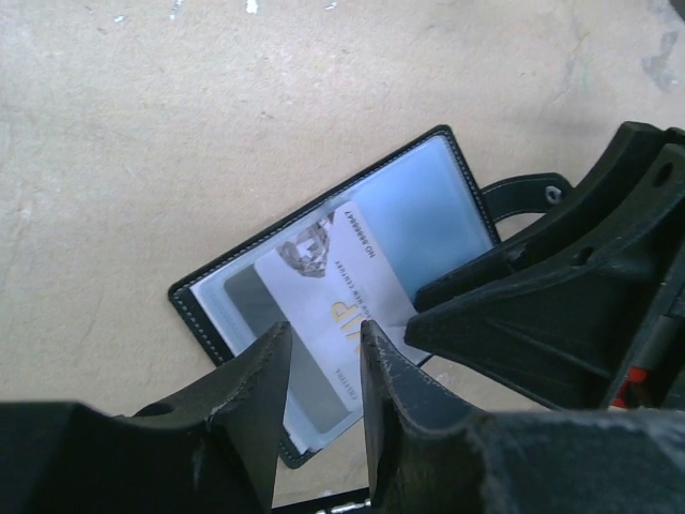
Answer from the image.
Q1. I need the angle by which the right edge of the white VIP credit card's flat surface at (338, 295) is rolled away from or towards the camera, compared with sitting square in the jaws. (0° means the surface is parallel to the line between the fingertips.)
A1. 21 degrees away.

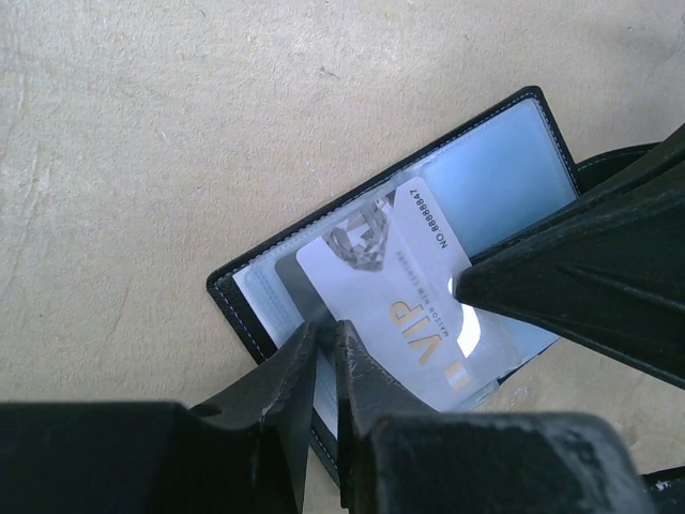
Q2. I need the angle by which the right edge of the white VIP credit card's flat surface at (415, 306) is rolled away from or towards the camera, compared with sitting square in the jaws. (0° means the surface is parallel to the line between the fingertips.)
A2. 14 degrees away.

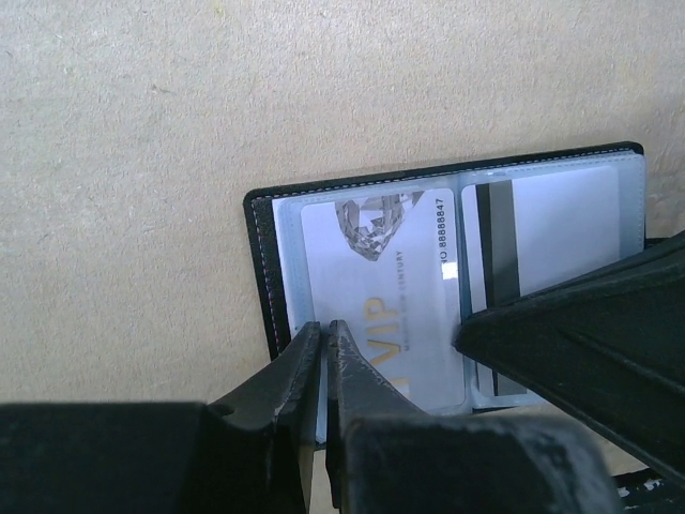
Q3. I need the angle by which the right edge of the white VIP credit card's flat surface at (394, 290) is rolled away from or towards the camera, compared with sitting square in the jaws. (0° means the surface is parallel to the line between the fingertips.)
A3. 7 degrees away.

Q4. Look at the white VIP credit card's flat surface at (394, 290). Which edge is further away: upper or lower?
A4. Lower.

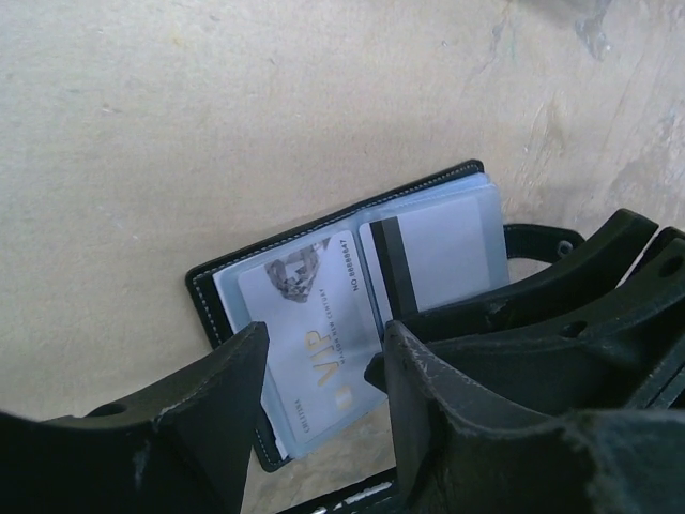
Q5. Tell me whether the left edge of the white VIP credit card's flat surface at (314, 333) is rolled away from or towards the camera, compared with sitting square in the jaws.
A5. Towards.

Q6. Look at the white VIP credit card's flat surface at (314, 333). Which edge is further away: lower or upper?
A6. Lower.

